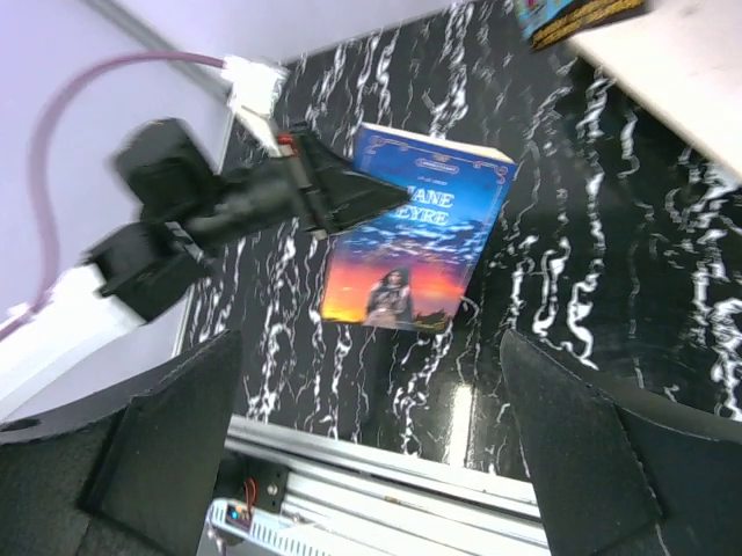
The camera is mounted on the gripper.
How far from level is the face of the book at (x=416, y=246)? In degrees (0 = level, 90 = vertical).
60 degrees
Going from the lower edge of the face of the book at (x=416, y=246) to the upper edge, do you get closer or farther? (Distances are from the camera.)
Closer
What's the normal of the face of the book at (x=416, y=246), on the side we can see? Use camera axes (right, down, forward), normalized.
(0.06, 0.55, -0.83)
